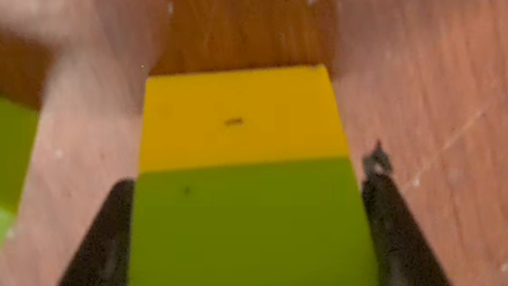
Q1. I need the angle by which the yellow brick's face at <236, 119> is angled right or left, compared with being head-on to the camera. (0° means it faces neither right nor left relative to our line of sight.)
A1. 6 deg left

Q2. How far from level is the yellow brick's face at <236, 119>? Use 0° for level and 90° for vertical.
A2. 87 deg

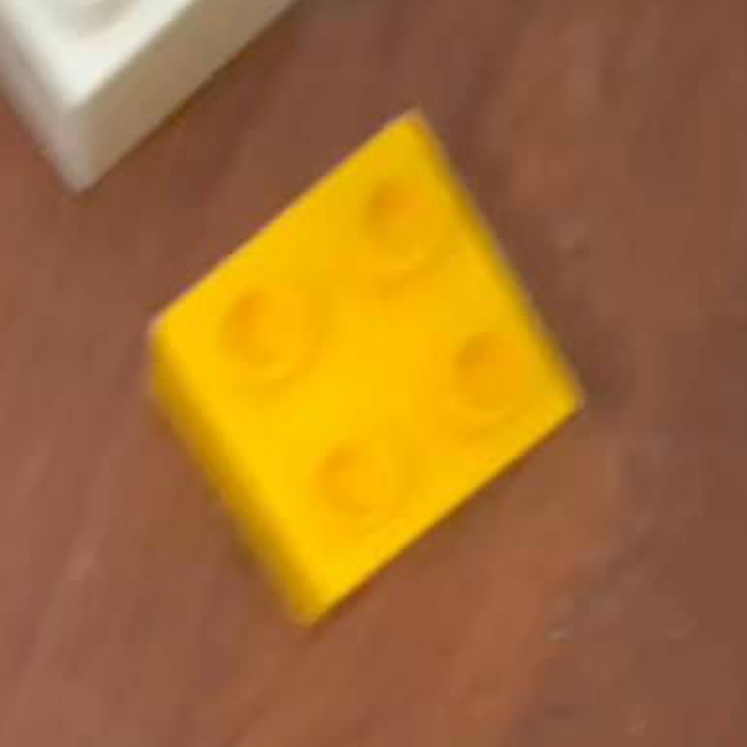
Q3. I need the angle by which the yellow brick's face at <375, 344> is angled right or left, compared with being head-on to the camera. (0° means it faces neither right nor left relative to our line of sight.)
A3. 9 deg right

